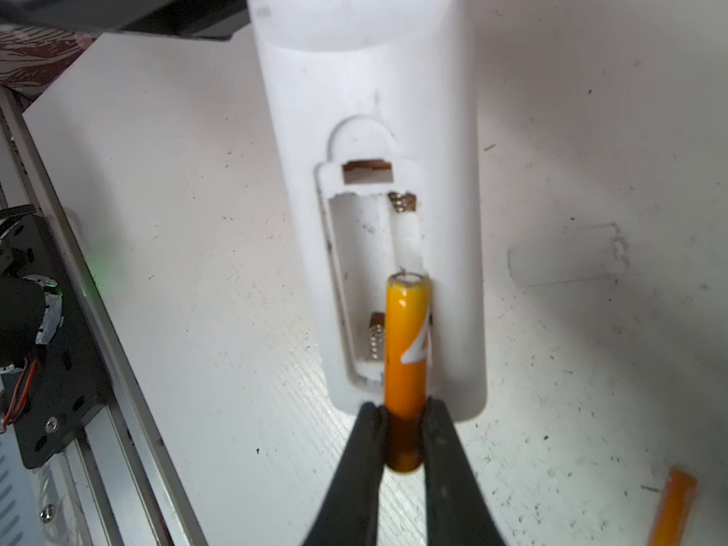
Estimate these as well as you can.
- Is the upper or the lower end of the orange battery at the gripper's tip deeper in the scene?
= lower
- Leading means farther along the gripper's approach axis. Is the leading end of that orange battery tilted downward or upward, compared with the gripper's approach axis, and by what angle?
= up by 70 deg
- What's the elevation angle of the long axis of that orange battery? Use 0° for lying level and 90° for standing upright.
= 26 deg
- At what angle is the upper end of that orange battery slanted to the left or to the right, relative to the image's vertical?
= right by 2 deg
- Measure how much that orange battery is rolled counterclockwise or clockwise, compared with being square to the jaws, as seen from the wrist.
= CW by 3 deg
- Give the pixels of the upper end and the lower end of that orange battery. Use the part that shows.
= (409, 272) and (401, 472)
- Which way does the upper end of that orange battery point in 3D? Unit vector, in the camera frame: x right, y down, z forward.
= (0.02, -0.96, -0.29)
